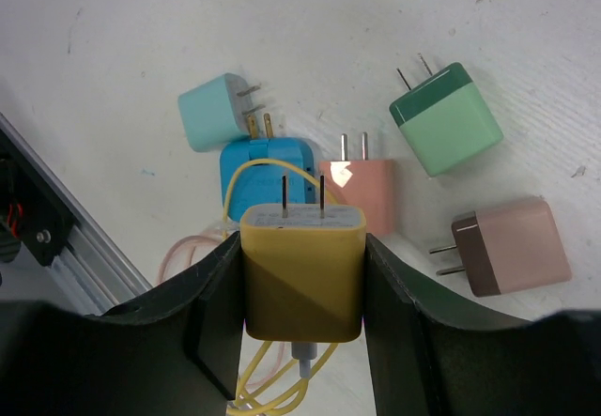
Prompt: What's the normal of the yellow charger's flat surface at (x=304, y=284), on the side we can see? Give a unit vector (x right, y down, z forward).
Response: [-0.08, 0.25, -0.97]

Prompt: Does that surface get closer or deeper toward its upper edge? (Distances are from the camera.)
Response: Closer

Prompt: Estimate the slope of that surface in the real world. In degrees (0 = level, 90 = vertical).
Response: 22 degrees

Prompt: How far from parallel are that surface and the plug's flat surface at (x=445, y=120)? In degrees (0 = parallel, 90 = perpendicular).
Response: 22 degrees

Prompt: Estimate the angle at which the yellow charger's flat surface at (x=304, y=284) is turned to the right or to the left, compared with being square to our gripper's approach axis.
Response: Left by 4 degrees

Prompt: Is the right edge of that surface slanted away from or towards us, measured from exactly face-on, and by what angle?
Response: Towards by 4 degrees

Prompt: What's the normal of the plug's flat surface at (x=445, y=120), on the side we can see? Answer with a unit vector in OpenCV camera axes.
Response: [-0.44, 0.17, -0.88]

